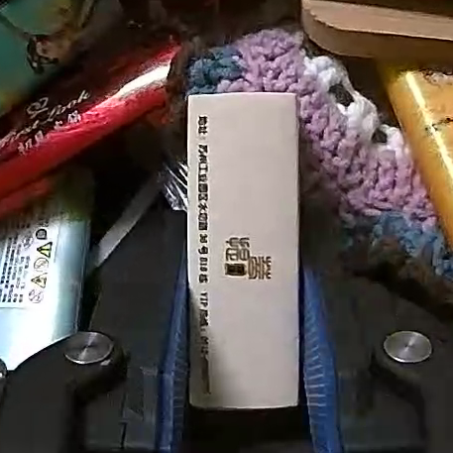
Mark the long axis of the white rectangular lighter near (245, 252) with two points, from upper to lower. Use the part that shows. (247, 93) and (244, 409)
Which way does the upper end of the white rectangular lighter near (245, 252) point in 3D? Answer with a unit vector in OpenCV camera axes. [0.01, -1.00, 0.03]
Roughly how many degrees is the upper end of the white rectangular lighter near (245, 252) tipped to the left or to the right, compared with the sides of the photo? To the right by 1 deg
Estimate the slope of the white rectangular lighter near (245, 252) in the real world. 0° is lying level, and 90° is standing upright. 21 deg
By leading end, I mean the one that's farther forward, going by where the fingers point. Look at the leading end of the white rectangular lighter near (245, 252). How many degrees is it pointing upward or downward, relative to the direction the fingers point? Upward by 60 deg
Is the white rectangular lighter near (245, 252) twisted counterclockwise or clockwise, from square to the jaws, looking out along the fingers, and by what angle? Clockwise by 1 deg
